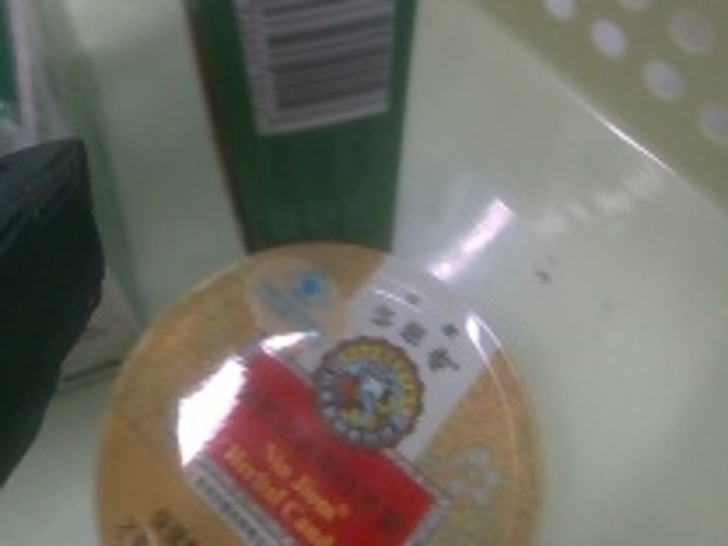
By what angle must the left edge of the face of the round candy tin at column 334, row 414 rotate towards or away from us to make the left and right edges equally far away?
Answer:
turn it away from us by 3°
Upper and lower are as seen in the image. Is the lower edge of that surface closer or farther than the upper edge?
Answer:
closer
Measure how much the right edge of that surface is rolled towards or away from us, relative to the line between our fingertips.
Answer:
away by 3°
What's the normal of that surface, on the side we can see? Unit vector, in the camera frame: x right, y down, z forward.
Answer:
[0.08, -0.34, -0.94]
